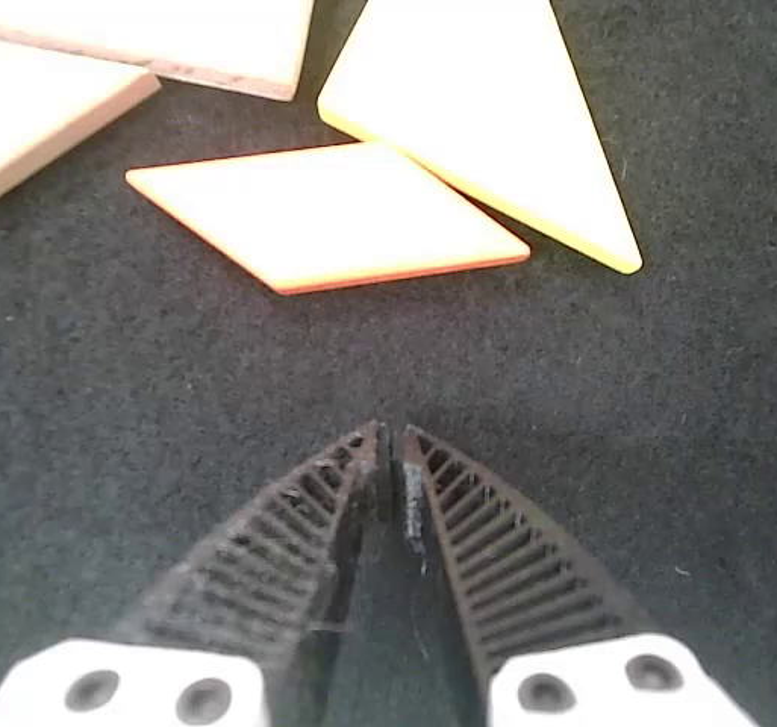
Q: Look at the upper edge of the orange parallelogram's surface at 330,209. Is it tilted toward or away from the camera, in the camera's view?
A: Away
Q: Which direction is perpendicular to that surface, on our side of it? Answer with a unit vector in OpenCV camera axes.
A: x=0.05, y=-0.10, z=-0.99
